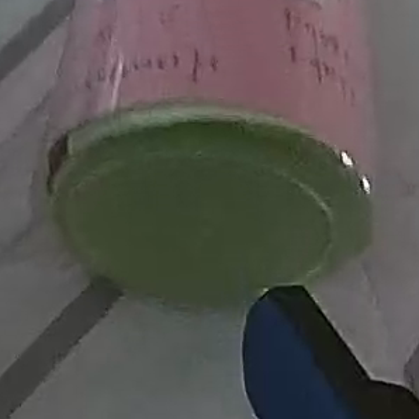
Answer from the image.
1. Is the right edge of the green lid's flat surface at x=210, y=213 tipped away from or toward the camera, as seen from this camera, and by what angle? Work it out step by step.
Normal (right, down, forward): (-0.07, 0.82, -0.57)
Result: toward by 7°
